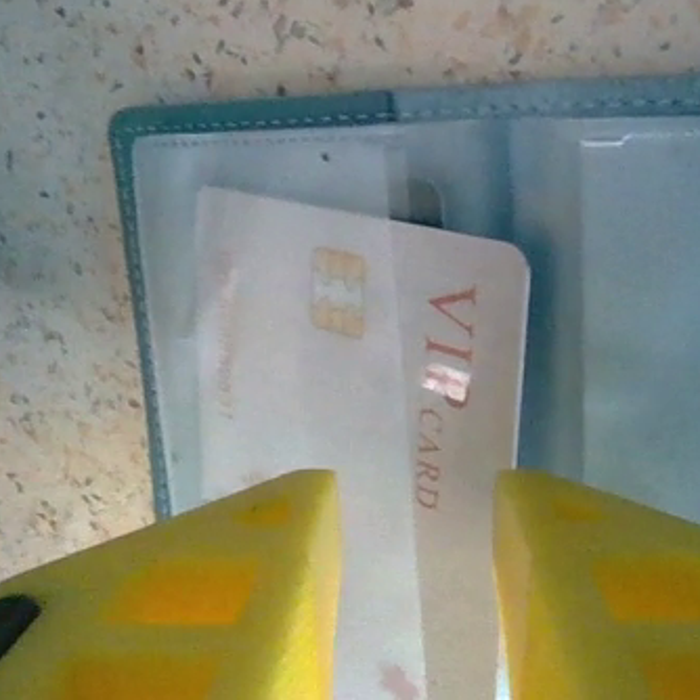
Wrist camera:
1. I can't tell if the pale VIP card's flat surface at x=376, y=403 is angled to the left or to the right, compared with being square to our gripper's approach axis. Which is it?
To the left.
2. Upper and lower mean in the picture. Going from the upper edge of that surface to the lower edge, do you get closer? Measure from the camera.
No.
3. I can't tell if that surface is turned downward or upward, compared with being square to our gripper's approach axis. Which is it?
Upward.
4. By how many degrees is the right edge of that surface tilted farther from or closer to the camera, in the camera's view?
42 deg closer to the camera.
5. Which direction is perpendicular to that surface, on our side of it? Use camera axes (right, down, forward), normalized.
x=-0.66, y=0.21, z=-0.72
